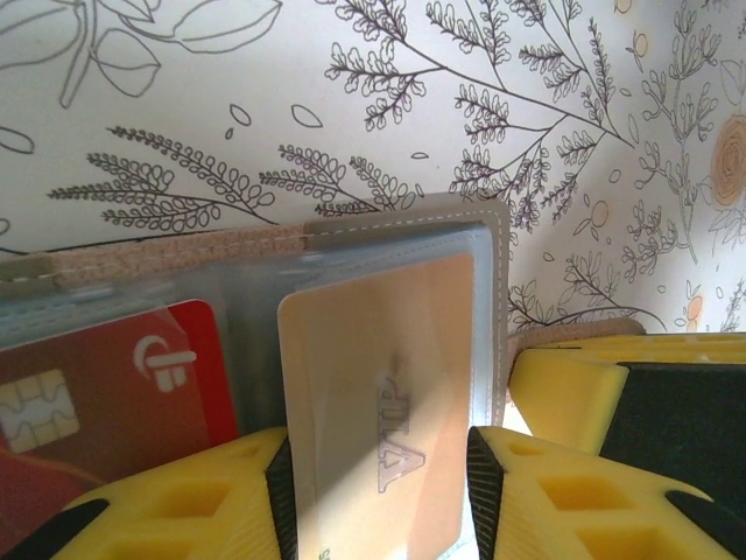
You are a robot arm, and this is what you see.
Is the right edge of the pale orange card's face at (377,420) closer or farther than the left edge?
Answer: Farther
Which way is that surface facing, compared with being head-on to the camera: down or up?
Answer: Down
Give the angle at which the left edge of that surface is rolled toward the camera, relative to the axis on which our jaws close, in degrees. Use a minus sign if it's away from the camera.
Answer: 41
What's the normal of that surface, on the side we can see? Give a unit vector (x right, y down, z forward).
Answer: (0.64, 0.16, -0.75)
